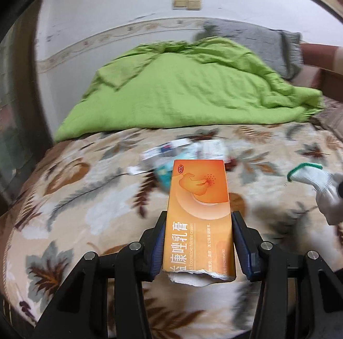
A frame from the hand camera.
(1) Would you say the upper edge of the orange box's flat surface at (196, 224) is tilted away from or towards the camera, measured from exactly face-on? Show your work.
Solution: Normal (right, down, forward): x=-0.02, y=-0.67, z=-0.74
Result: away from the camera
